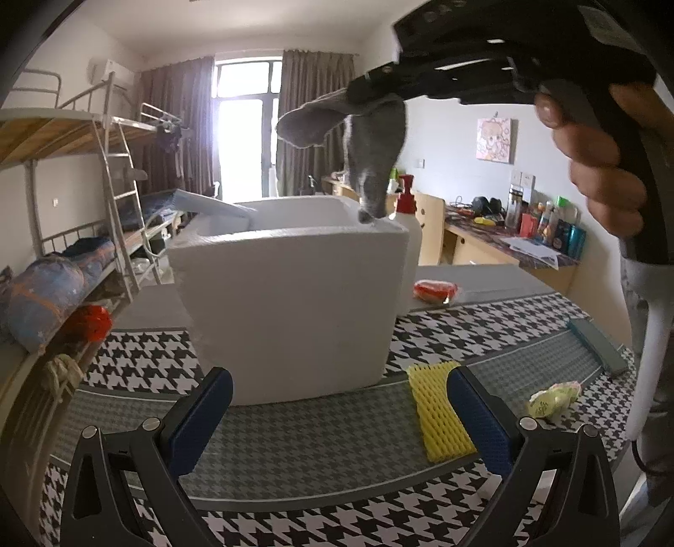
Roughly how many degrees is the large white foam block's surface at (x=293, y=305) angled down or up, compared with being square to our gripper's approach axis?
down by 15°
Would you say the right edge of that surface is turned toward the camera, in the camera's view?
no
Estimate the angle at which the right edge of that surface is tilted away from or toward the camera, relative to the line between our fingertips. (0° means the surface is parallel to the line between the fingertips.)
away by 15°
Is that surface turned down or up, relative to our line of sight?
down
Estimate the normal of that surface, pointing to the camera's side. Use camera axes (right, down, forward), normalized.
[0.26, 0.42, -0.87]
